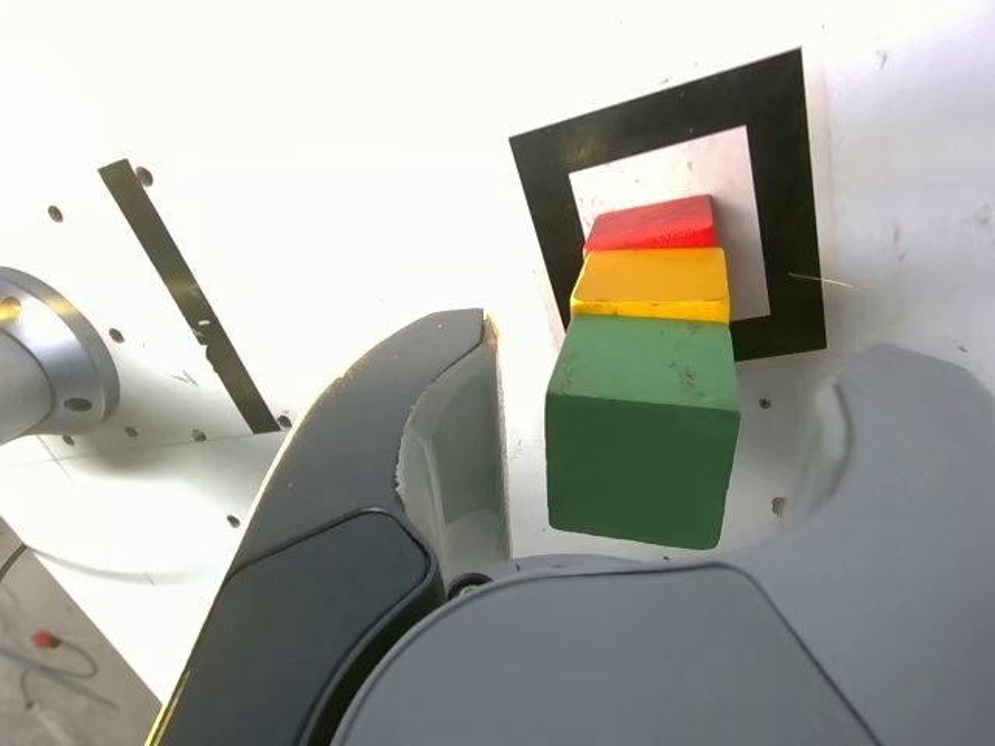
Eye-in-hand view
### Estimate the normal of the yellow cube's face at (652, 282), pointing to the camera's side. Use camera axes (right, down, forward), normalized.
[-0.15, -0.84, -0.52]

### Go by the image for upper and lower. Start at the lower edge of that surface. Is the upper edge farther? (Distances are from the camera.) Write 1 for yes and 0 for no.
1

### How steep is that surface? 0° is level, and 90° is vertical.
87°

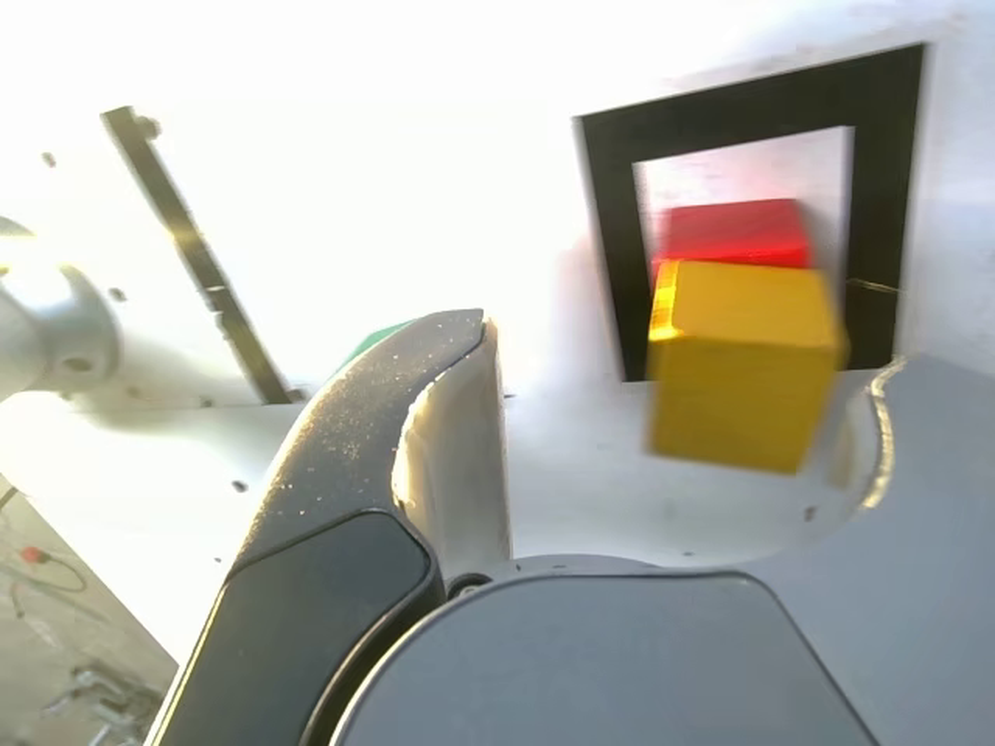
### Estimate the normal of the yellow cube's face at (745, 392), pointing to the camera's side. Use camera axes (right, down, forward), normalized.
[-0.27, 0.60, -0.75]

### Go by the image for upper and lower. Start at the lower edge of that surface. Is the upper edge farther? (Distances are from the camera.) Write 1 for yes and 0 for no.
0

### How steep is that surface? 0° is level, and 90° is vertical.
2°

